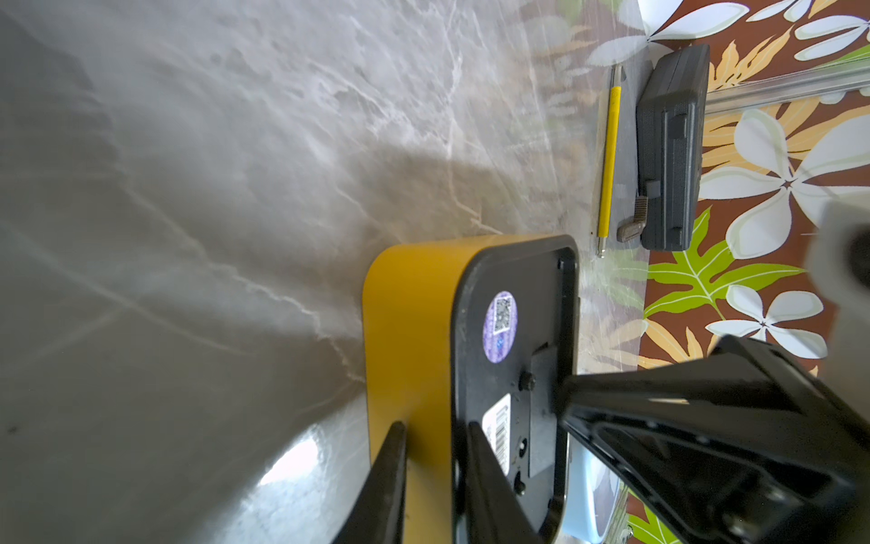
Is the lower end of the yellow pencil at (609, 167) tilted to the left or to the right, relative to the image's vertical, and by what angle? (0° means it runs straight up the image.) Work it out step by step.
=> Ends: lower (601, 256); upper (618, 64)
Result: 5 degrees to the left
